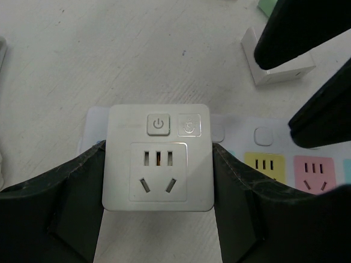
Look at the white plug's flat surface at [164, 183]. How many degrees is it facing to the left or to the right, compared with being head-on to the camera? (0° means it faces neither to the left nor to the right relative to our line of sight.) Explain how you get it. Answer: Normal (right, down, forward): x=0.00, y=-0.22, z=-0.98
Result: To the left by 2°
